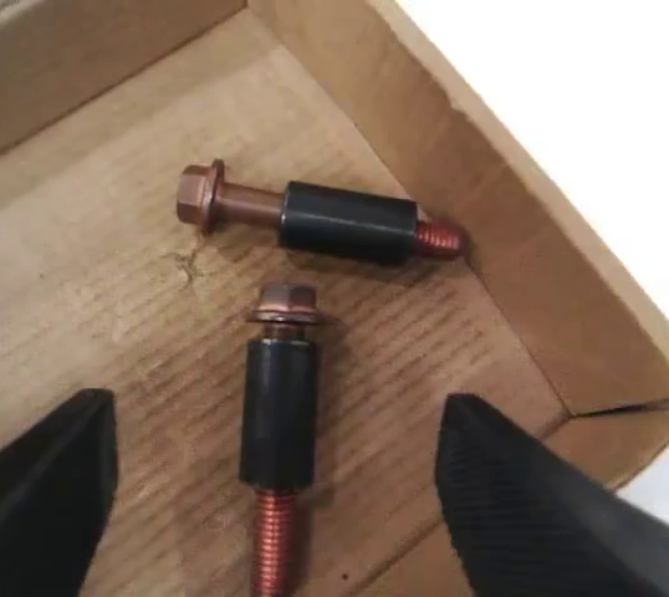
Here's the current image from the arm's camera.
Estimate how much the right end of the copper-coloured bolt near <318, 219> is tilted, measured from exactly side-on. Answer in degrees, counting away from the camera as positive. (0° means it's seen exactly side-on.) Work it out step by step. Ends: right <462, 247>; left <178, 192>
Axis, left to right (right, down, forward): [0.98, 0.19, 0.07]
Result: 1
